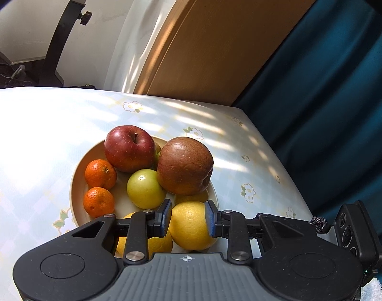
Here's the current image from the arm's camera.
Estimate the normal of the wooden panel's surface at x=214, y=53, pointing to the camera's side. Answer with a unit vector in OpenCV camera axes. x=0.39, y=0.79, z=-0.47
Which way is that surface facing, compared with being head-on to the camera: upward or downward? Down.
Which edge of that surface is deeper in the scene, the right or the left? Right.
